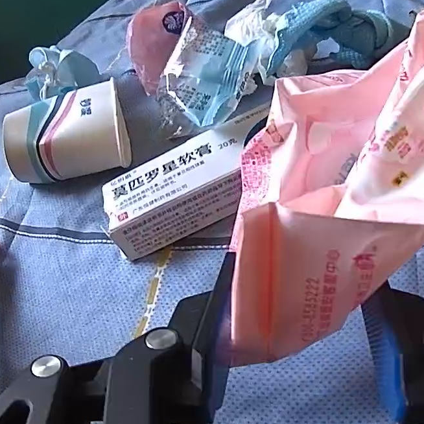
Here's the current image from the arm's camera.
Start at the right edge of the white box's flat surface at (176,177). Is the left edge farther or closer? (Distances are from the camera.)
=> Farther
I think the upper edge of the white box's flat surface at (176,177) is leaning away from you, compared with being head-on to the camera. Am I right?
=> Yes
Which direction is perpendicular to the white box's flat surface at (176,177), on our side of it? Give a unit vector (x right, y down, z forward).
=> [-0.30, -0.62, -0.72]
